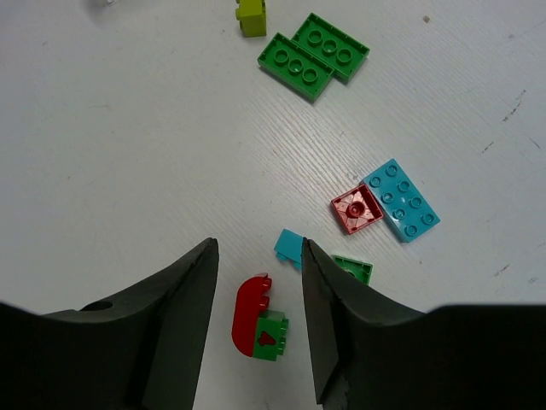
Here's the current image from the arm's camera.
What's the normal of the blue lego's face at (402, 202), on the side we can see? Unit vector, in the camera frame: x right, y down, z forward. x=-0.10, y=-0.10, z=-0.99
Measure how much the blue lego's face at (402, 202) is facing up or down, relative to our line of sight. Up by 7 degrees.
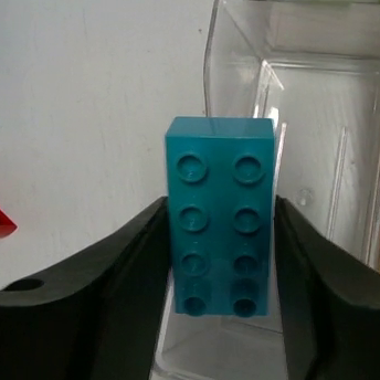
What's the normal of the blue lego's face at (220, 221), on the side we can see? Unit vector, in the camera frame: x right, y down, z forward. x=-0.12, y=0.39, z=-0.91
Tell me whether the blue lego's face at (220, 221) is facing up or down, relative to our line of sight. Down.
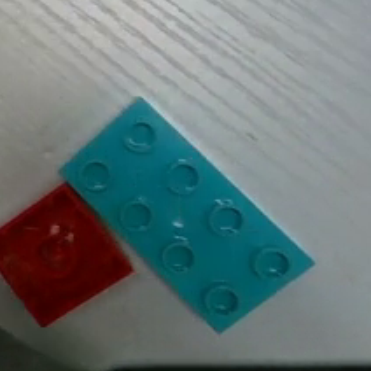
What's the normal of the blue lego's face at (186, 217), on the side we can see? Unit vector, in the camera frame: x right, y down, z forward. x=0.14, y=0.11, z=-0.98
